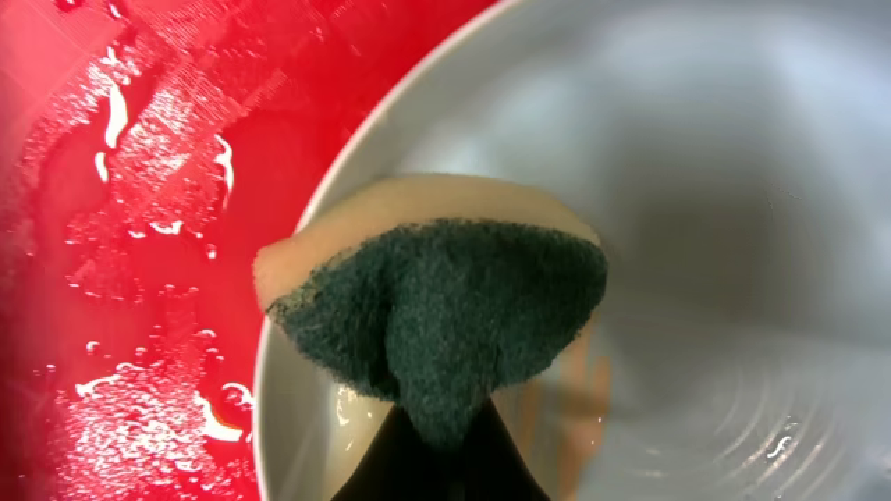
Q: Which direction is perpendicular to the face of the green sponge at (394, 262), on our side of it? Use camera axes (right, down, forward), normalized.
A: (0.11, 0.22, -0.97)
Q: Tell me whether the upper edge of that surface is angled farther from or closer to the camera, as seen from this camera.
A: closer to the camera
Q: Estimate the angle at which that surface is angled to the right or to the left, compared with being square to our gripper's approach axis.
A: 7 degrees to the right
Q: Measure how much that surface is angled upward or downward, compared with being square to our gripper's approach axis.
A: 13 degrees upward
